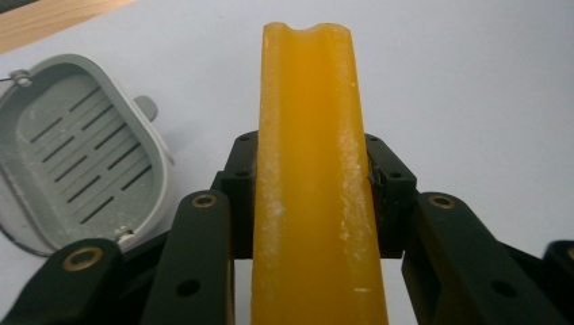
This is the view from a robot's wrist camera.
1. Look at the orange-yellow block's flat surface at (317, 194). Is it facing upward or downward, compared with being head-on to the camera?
up
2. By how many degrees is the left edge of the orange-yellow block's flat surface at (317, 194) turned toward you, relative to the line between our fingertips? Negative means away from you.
1
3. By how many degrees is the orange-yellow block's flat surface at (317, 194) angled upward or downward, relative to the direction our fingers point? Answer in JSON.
{"direction": "up", "degrees": 42}
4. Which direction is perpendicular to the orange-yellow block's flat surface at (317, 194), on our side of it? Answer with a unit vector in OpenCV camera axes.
(0.01, -0.41, -0.91)
